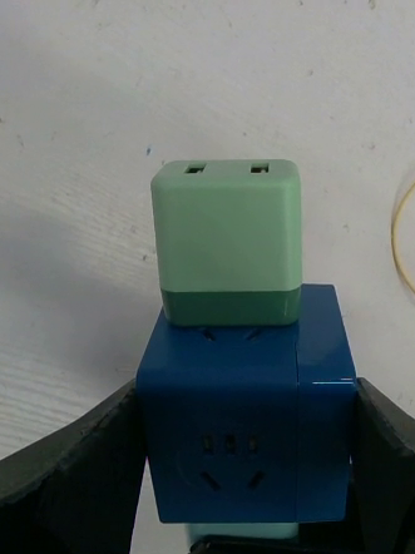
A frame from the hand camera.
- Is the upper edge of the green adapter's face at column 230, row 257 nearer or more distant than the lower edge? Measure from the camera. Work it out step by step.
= Normal (right, down, forward): [-0.07, 0.33, -0.94]
Result: Nearer.
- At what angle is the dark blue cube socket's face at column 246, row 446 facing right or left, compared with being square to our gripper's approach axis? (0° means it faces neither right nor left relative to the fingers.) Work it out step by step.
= Normal (right, down, forward): [-0.08, 0.34, -0.94]
Fingers: [0.09, -0.71, 0.70]
Result: 2° right.
